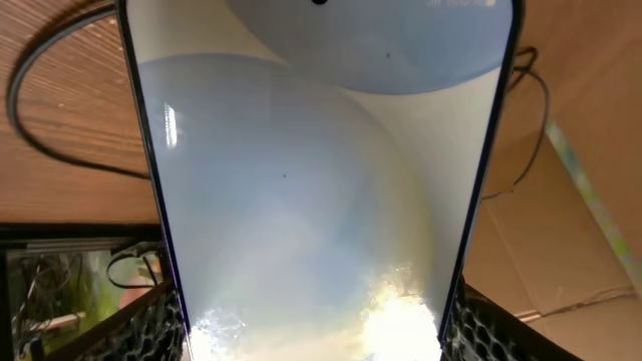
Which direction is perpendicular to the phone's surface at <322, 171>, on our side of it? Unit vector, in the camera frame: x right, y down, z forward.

[0.01, 0.38, -0.93]

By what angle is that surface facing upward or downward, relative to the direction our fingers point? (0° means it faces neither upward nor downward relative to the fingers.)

4 deg upward

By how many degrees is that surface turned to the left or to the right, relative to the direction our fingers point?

1 deg to the right

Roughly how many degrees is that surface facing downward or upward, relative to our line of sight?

21 deg downward

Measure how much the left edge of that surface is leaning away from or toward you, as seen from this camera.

1 deg toward me

